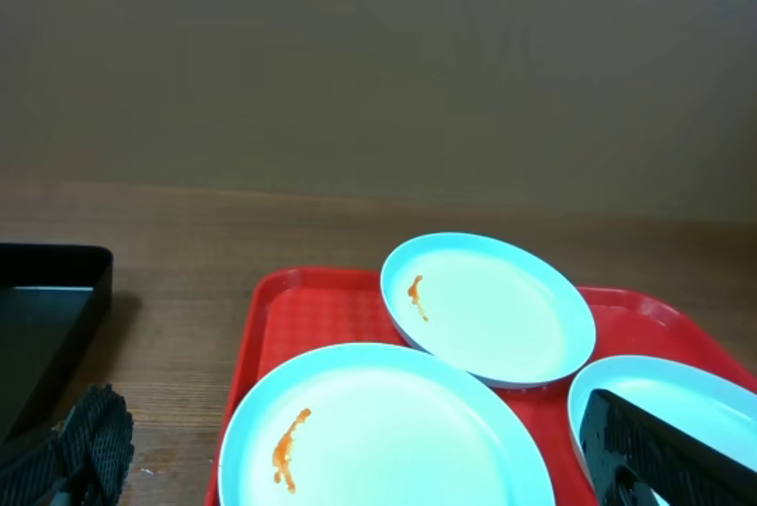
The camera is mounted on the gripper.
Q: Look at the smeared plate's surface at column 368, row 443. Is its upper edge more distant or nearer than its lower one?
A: More distant
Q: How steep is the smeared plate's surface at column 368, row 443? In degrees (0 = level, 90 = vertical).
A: 4 degrees
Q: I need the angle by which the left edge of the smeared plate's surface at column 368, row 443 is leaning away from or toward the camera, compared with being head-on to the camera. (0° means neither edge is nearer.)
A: 9 degrees toward
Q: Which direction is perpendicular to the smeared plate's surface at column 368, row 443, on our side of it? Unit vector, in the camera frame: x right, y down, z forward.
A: x=0.14, y=-0.83, z=-0.54
